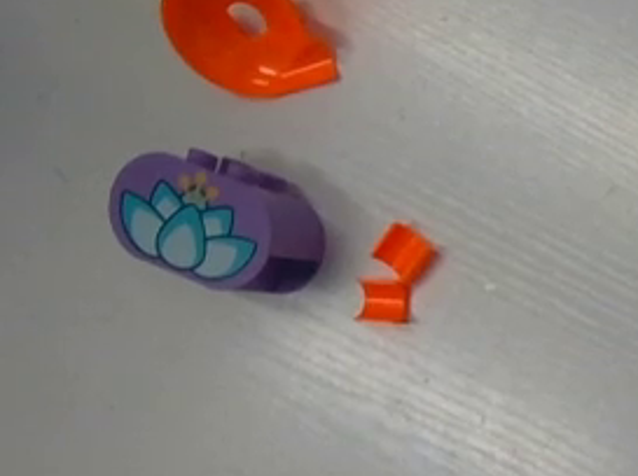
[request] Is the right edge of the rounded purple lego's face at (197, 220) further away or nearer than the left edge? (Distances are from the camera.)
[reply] Nearer
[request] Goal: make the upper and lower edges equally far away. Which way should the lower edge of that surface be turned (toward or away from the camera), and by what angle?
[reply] Turn it 7 degrees away from the camera
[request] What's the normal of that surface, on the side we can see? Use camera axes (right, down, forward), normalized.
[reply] x=-0.53, y=-0.09, z=-0.84
